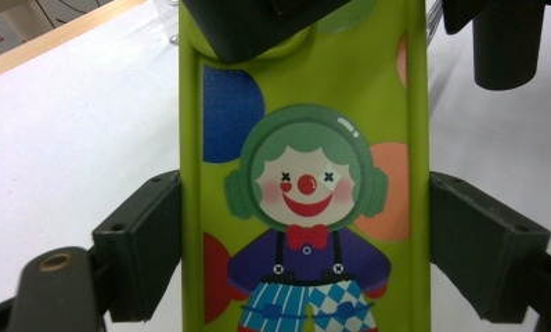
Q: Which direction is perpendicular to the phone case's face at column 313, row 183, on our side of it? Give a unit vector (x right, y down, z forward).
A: (-0.02, 0.06, -1.00)
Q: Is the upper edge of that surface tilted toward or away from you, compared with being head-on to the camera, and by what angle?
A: toward by 7°
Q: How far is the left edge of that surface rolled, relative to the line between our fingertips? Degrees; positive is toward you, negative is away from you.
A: -1
